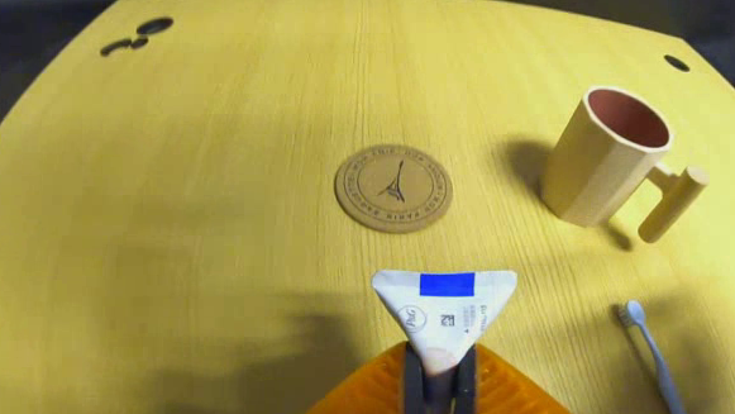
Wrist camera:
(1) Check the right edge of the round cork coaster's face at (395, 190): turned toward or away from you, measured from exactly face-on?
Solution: Away
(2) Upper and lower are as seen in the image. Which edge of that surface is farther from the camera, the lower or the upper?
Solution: Upper
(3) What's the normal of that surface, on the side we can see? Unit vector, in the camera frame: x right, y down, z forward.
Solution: x=0.09, y=-0.56, z=-0.82
